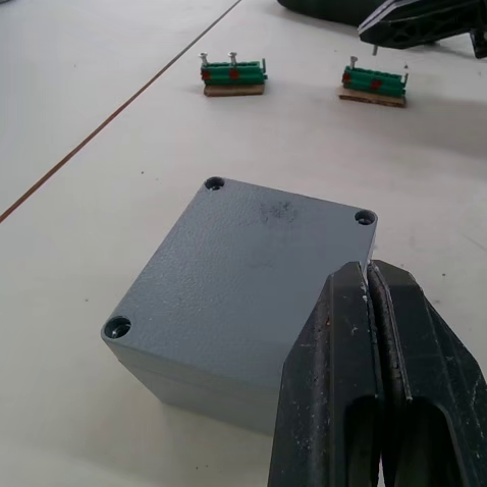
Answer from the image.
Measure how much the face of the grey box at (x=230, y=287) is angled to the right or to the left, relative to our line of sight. 10° to the left
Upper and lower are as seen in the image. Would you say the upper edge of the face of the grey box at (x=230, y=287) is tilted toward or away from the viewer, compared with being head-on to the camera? away from the viewer
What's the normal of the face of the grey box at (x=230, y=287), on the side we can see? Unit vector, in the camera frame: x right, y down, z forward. (-0.12, -0.64, -0.76)
